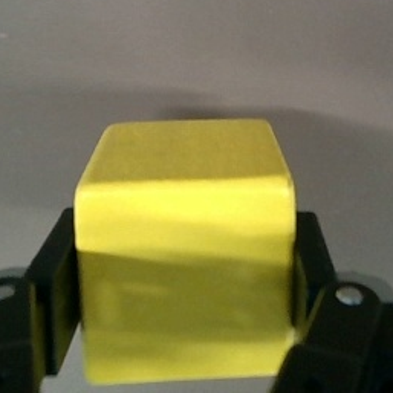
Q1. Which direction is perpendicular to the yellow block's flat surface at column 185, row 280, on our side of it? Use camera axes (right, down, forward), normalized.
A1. [-0.01, 0.38, -0.93]

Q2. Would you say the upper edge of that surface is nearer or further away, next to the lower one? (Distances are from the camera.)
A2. nearer

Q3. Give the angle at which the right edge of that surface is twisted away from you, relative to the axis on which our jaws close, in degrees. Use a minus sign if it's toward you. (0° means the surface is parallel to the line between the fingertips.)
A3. 2

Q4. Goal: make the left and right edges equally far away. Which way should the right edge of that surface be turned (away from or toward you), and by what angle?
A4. turn it 1 degree away from me

